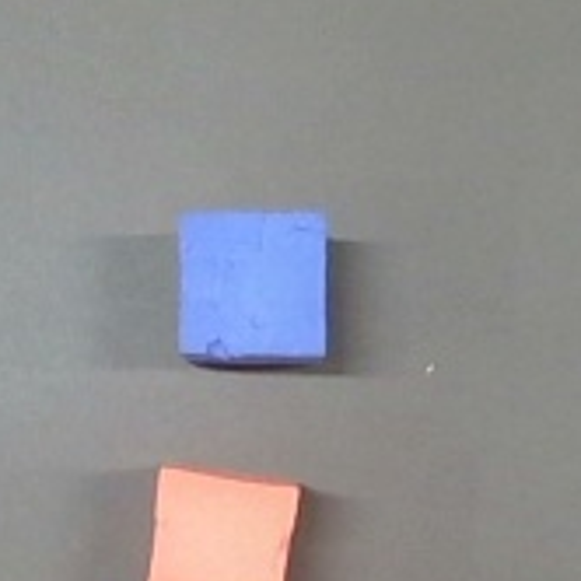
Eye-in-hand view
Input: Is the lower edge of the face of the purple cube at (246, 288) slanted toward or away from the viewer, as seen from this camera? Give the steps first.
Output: Normal (right, down, forward): (0.04, -0.15, -0.99)
Result: toward
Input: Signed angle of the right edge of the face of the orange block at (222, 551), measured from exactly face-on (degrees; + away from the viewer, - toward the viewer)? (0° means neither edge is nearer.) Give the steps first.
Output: Normal (right, down, forward): (-0.01, -0.16, -0.99)
Result: -3
